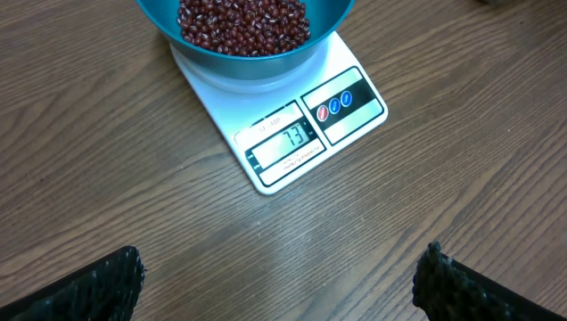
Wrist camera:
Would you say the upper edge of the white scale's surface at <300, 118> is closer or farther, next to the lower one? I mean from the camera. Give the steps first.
Normal (right, down, forward): x=0.16, y=-0.14, z=-0.98
Result: farther
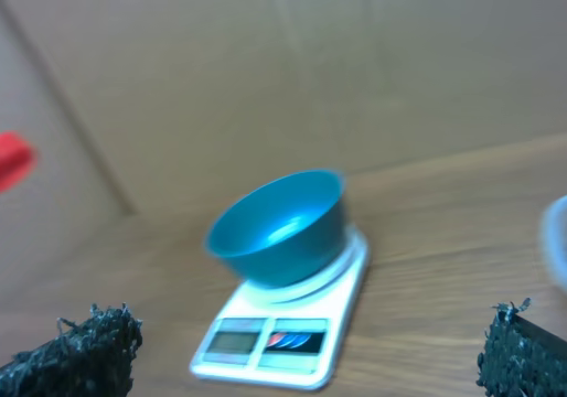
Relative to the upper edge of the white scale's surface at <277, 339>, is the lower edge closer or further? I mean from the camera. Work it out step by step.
Normal (right, down, forward): x=-0.44, y=-0.78, z=-0.45
Result: closer
